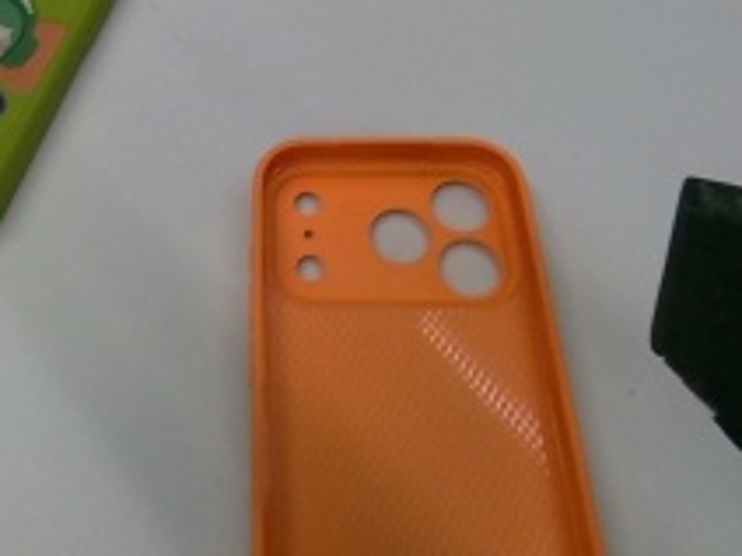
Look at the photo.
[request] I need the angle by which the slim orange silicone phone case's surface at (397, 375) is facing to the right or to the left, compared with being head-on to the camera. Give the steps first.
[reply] Normal (right, down, forward): (0.09, -0.42, -0.90)
Result: to the right by 7°
